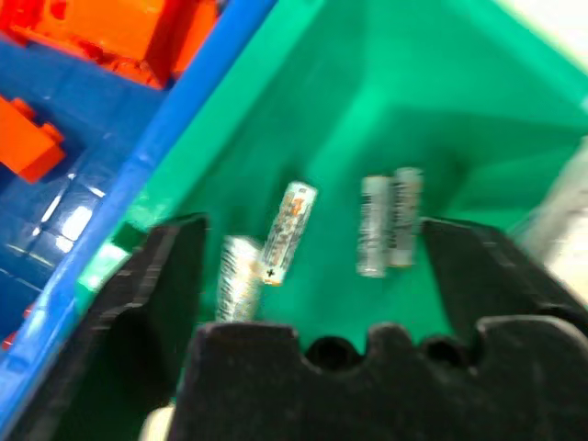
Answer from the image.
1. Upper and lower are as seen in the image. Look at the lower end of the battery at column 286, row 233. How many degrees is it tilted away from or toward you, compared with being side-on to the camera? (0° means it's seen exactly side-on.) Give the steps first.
Ends: lower column 267, row 284; upper column 304, row 183
Axis, upper to lower (right, down, forward): x=-0.34, y=0.94, z=-0.08
Result: toward me by 2 degrees
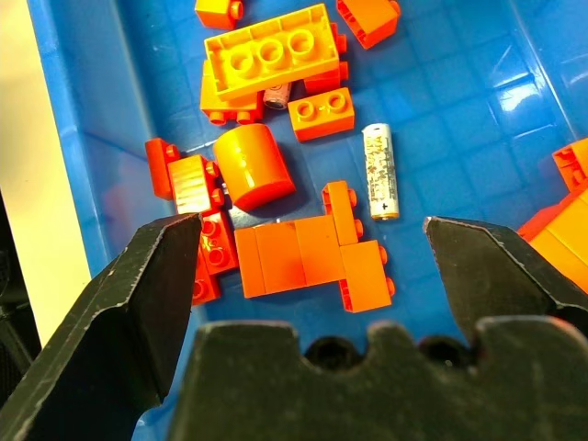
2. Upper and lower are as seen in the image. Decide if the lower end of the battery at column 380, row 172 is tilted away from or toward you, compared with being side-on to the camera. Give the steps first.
Ends: lower column 384, row 219; upper column 376, row 123
Axis, upper to lower (right, down, forward): x=0.05, y=0.99, z=-0.14
Result: toward me
